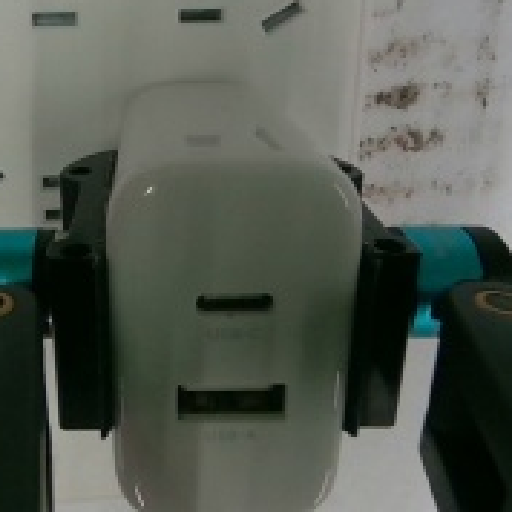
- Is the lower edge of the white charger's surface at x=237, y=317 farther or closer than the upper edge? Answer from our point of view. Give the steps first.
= Normal (right, down, forward): (0.22, 0.41, -0.89)
Result: farther
